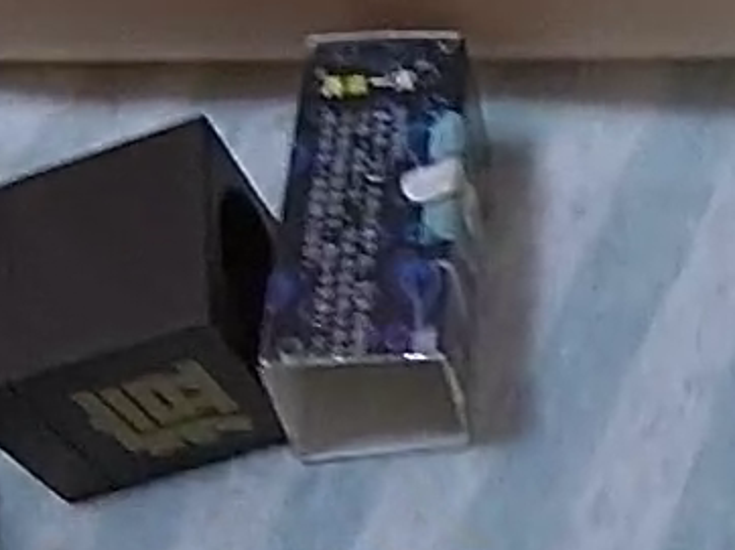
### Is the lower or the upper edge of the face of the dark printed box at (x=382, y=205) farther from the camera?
The upper edge.

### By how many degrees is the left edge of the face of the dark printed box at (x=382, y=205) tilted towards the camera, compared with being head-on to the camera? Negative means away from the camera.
-16

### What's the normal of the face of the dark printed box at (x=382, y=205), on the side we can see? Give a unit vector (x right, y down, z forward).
(-0.24, -0.53, -0.81)

